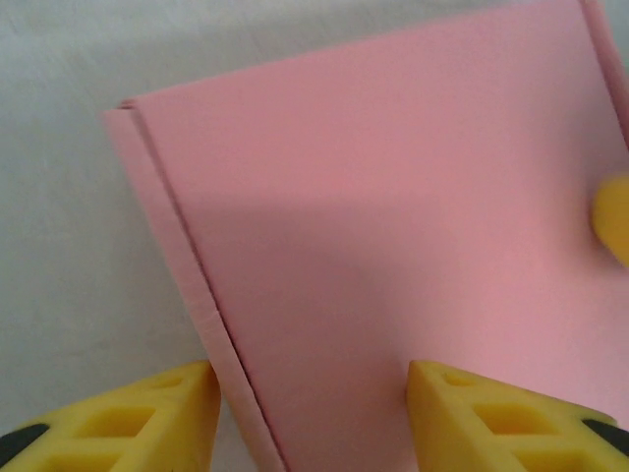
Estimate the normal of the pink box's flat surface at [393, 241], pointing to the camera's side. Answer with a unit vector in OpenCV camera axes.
(0.35, -0.07, -0.94)
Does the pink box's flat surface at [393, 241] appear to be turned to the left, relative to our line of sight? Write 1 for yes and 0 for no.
0
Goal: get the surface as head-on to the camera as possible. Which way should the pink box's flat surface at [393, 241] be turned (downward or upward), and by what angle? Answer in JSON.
{"turn": "down", "degrees": 4}
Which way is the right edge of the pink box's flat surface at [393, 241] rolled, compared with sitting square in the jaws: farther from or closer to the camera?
Farther.
